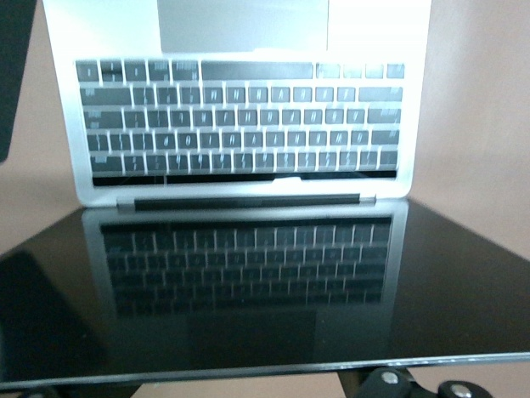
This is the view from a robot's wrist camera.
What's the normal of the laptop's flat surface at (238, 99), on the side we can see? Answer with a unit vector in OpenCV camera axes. x=0.08, y=0.24, z=-0.97
